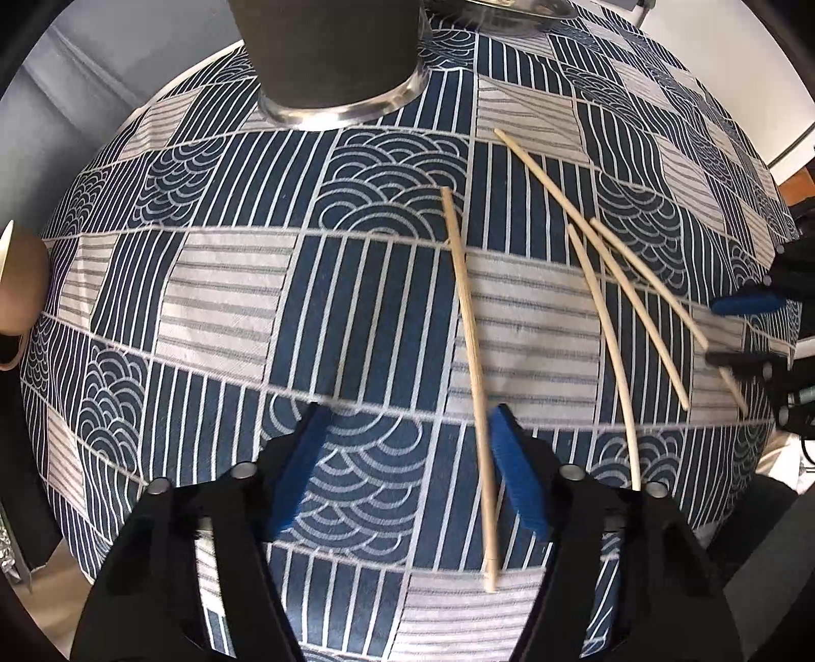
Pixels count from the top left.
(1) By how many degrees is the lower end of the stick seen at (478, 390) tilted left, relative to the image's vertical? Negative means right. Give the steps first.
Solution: Ends: lower (491, 592); upper (444, 187)
Result: -7
